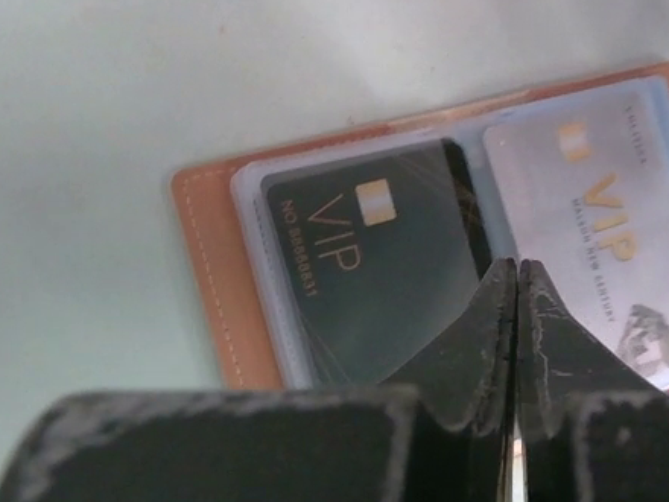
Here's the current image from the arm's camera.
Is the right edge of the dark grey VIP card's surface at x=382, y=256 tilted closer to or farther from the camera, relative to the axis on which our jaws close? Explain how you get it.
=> Normal (right, down, forward): [0.09, -0.04, -1.00]
Line between the fingertips: [0.96, 0.01, -0.28]
Result: Farther.
